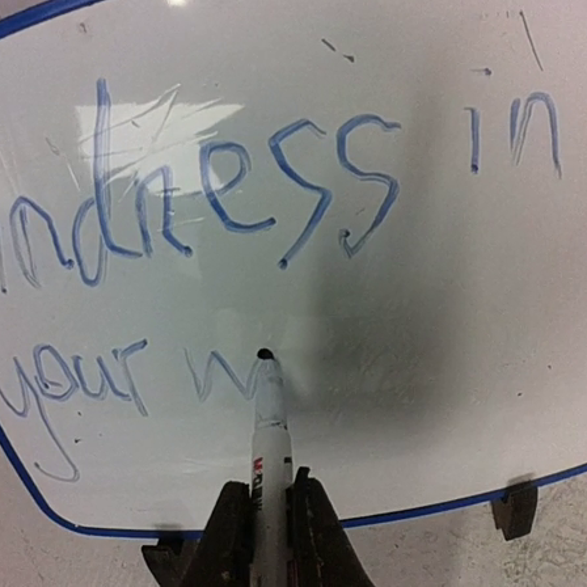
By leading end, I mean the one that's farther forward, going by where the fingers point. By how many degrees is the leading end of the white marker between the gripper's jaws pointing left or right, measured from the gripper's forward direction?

0°

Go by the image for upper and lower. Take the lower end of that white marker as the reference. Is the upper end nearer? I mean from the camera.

no

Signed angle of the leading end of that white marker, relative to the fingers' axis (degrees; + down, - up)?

7

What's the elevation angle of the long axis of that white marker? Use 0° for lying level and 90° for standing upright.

35°

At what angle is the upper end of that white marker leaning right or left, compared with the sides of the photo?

0°

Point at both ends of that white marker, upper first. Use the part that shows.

(269, 349) and (270, 586)

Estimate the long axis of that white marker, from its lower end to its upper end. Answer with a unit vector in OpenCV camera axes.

(-0.05, -0.38, 0.92)

